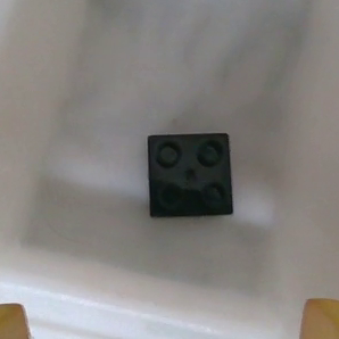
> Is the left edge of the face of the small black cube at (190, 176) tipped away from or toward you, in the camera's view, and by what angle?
Toward by 8°.
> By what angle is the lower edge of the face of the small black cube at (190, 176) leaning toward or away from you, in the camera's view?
Toward by 4°.
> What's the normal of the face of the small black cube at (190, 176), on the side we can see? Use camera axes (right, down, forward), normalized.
x=0.08, y=-0.09, z=-0.99
